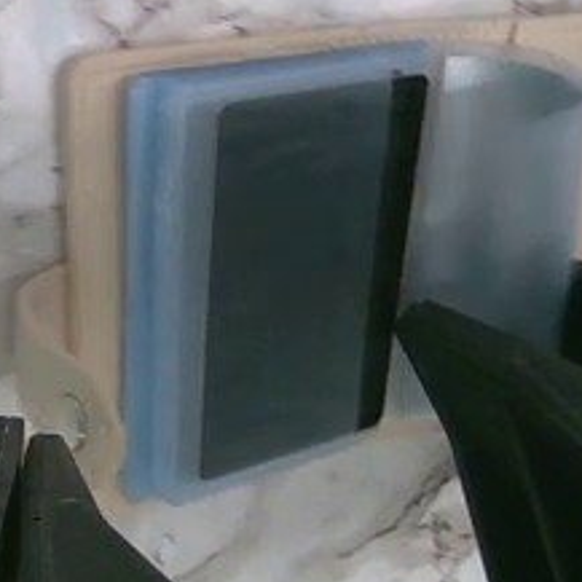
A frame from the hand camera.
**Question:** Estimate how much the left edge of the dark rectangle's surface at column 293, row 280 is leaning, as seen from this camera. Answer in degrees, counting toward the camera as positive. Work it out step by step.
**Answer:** Normal (right, down, forward): x=0.57, y=0.37, z=-0.73
Result: 38

